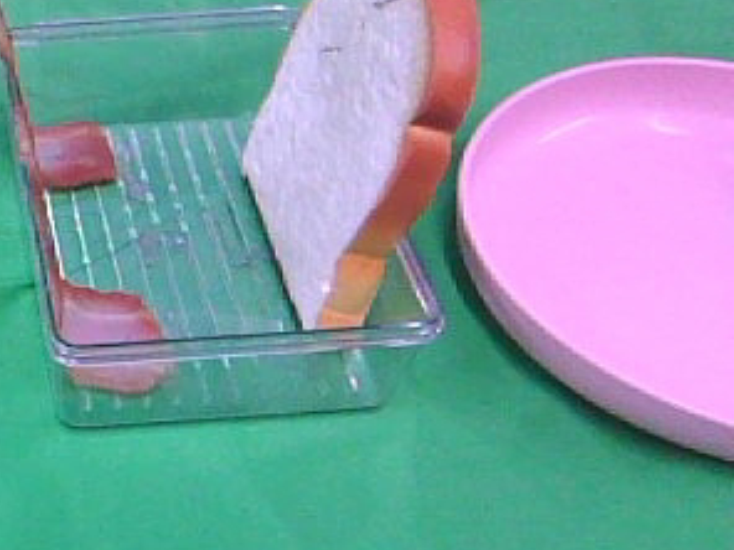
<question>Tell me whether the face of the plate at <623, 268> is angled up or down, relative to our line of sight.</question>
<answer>up</answer>
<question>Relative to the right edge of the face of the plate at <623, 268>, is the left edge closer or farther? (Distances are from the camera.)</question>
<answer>closer</answer>
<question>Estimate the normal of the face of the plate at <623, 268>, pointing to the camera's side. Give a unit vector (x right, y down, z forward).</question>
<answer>[0.25, -0.67, -0.70]</answer>
